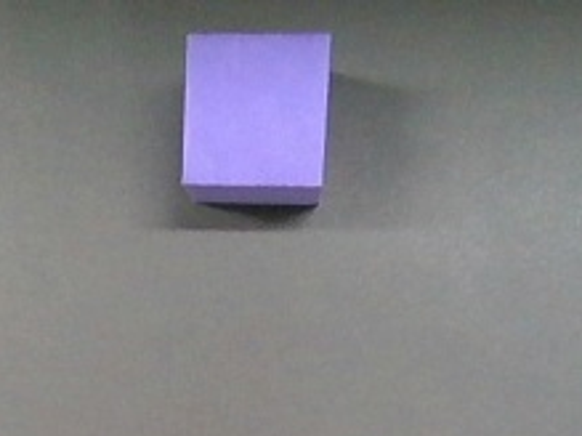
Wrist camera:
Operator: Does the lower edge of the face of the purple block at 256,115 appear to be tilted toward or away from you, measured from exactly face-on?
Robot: toward
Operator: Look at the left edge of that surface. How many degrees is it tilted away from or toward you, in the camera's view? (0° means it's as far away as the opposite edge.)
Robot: away by 2 deg
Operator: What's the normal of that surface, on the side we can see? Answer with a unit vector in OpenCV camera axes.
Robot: [0.00, -0.12, -0.99]
